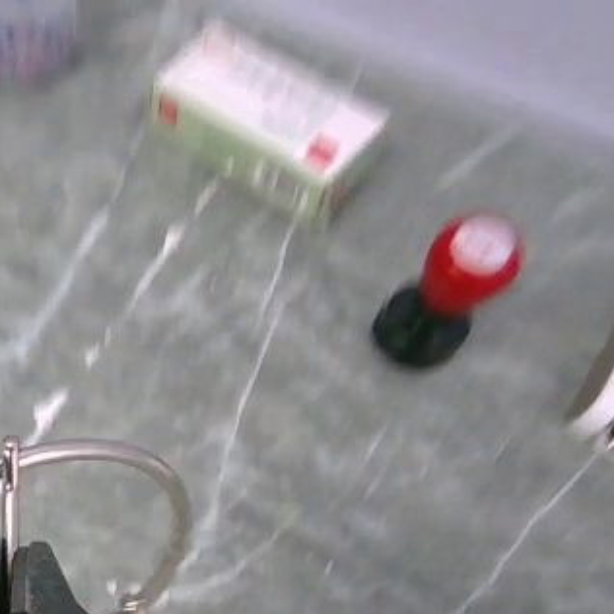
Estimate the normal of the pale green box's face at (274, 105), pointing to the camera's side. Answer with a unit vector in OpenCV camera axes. (0.21, -0.53, -0.82)
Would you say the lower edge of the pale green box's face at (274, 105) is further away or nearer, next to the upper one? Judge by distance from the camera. nearer
